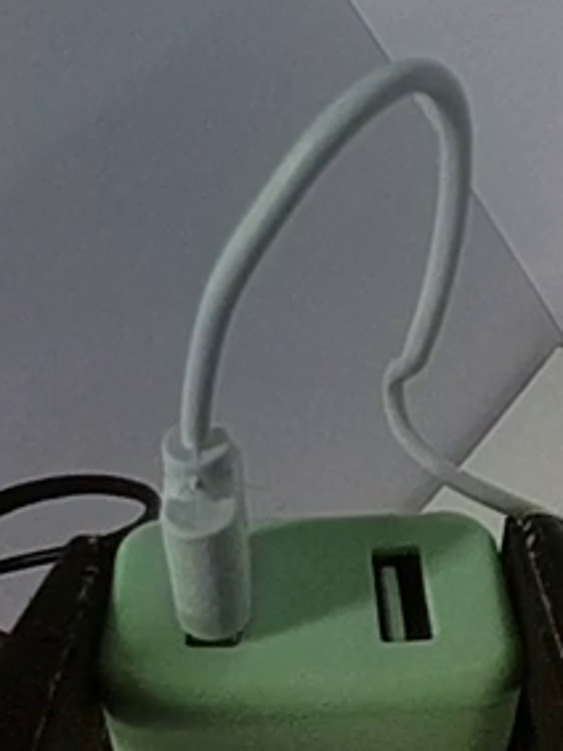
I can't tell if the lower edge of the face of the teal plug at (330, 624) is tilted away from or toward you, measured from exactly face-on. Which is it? Toward
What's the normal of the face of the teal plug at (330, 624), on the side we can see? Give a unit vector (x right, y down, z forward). x=-0.03, y=-0.63, z=-0.78
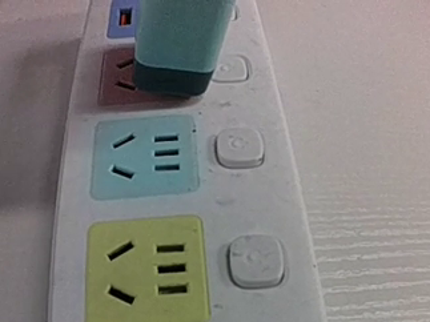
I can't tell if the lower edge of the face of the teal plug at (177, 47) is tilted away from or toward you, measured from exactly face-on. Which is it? Away
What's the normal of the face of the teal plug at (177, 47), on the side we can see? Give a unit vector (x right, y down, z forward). x=-0.16, y=0.60, z=-0.78
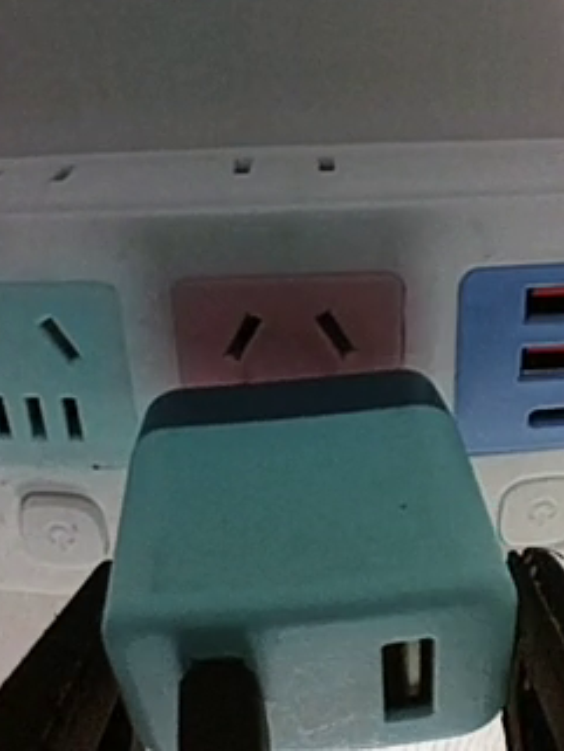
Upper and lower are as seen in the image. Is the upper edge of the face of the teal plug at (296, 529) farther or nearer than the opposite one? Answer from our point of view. Farther
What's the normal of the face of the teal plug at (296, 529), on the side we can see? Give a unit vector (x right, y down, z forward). x=-0.06, y=-0.83, z=-0.55
